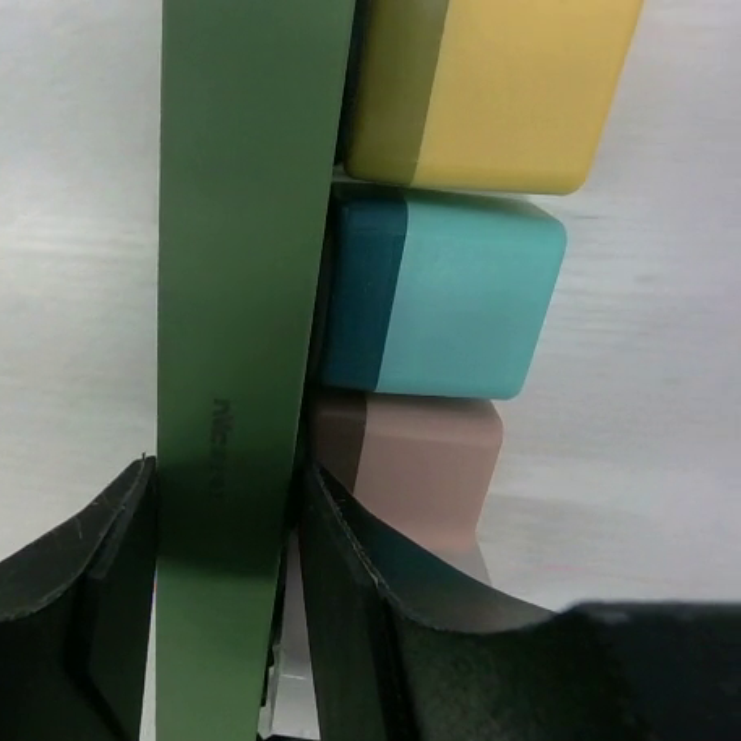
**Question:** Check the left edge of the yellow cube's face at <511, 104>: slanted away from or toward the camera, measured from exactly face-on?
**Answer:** toward the camera

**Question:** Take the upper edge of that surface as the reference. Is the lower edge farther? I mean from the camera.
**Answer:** yes

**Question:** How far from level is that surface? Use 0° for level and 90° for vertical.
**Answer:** 9 degrees

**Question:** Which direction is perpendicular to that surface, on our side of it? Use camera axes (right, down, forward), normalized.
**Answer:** (0.18, 0.48, -0.86)

